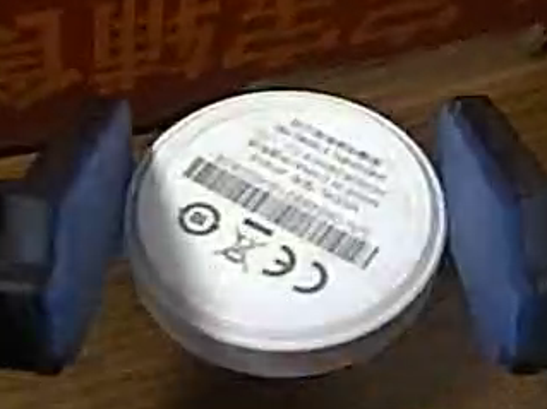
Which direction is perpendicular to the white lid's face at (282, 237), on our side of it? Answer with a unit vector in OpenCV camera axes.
x=0.02, y=-0.51, z=-0.86
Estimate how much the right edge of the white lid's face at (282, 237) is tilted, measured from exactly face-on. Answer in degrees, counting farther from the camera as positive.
2
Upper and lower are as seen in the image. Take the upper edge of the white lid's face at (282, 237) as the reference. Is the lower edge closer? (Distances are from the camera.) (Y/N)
Y
